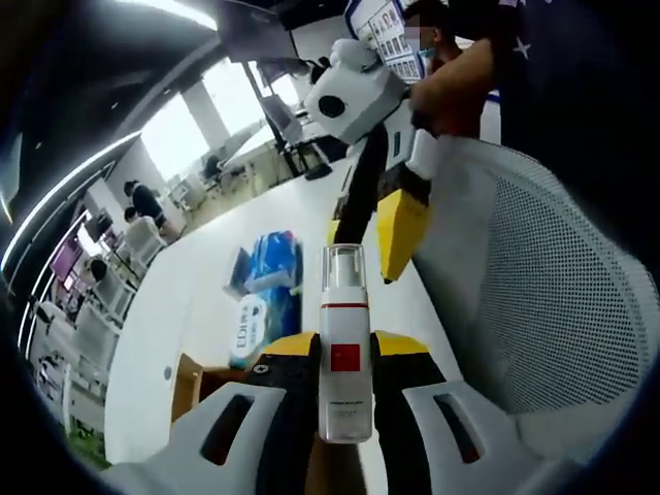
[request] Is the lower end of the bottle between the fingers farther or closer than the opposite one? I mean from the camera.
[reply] closer
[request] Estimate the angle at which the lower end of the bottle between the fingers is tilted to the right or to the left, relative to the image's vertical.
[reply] right by 1°
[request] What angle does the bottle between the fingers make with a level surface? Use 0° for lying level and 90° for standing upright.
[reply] 11°
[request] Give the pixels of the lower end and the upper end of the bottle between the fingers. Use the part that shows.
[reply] (x=346, y=443) and (x=342, y=244)
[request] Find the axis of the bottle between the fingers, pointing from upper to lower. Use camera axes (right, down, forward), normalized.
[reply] (-0.01, 0.82, -0.57)
